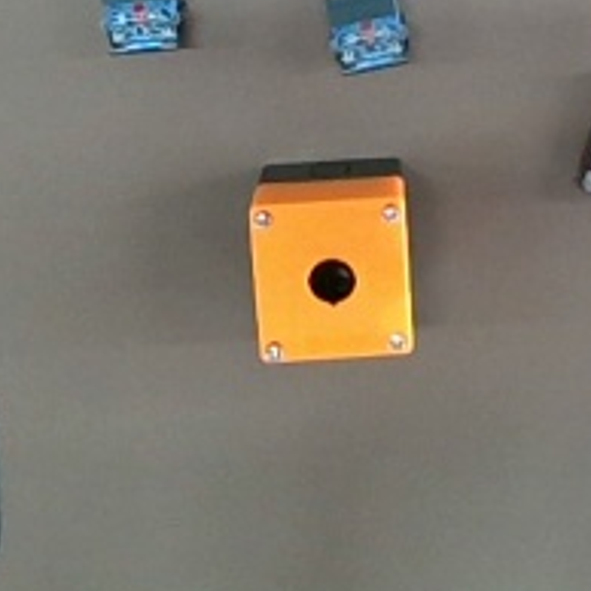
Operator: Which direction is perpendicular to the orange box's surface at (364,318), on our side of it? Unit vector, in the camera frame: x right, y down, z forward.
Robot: (-0.08, 0.39, -0.92)
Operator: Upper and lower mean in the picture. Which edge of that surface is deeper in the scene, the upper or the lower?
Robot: lower
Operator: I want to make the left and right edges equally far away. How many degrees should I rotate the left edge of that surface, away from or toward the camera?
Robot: turn it toward the camera by 2 deg
